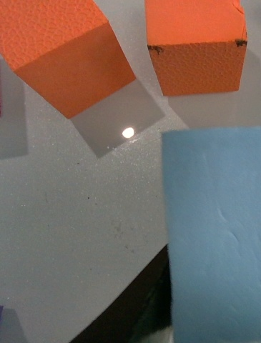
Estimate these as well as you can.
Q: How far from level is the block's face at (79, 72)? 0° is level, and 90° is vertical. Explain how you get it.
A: Normal (right, down, forward): (0.52, 0.78, -0.33)
Up: (-0.26, -0.26, -0.93)
Result: 88°
